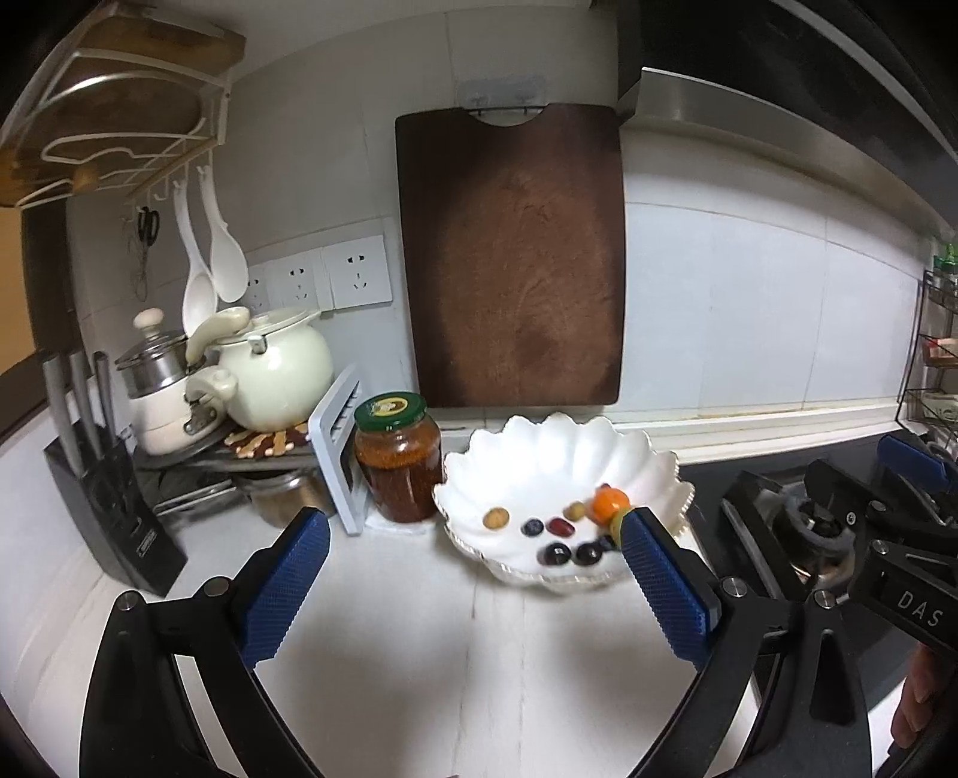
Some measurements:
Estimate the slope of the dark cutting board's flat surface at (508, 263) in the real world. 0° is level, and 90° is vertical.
89°
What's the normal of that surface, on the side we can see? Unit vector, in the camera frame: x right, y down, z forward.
x=-0.08, y=0.40, z=-0.91
